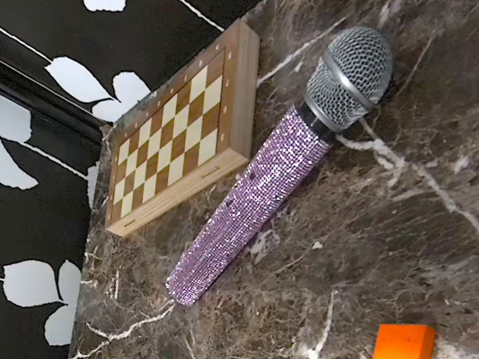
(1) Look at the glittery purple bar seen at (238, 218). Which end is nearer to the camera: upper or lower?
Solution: the upper end
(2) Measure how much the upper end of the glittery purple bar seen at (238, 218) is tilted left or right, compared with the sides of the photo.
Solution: 39 degrees right
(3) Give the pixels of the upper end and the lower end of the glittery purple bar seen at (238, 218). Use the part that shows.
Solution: (313, 125) and (174, 298)
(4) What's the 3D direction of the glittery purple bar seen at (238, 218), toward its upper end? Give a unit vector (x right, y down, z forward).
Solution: (0.61, -0.71, -0.34)
